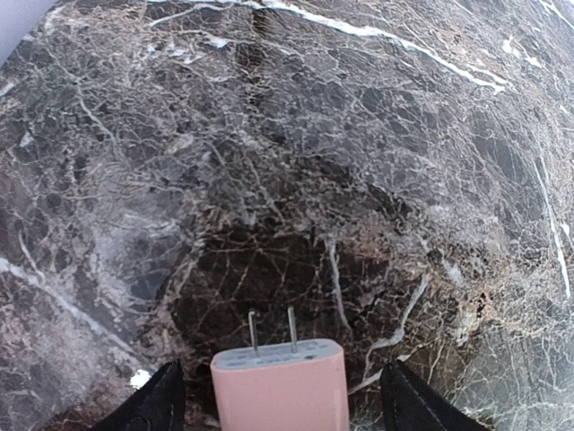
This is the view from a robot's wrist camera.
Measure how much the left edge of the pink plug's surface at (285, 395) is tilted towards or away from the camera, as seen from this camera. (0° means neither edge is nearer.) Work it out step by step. Normal (right, down, forward): (0.11, -0.17, -0.98)
Result: Towards by 6 deg
